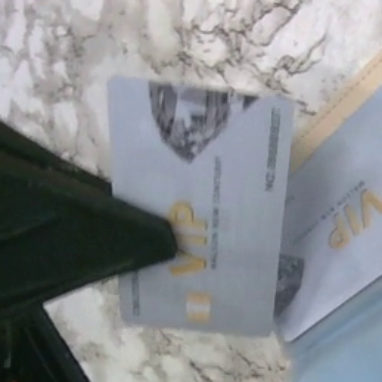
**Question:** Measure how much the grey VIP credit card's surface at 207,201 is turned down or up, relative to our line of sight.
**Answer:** down by 23 degrees

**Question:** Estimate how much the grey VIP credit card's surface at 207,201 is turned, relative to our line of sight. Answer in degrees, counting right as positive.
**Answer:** -8

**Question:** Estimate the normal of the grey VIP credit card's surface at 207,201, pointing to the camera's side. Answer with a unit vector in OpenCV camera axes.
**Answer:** x=-0.14, y=0.37, z=-0.92

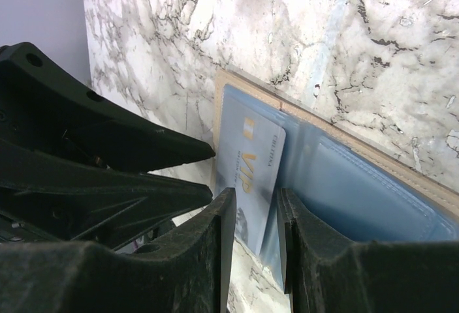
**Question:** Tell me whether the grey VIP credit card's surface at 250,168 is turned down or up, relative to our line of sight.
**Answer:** down

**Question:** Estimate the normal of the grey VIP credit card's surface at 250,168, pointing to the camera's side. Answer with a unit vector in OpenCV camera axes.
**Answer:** x=-0.83, y=0.15, z=-0.53

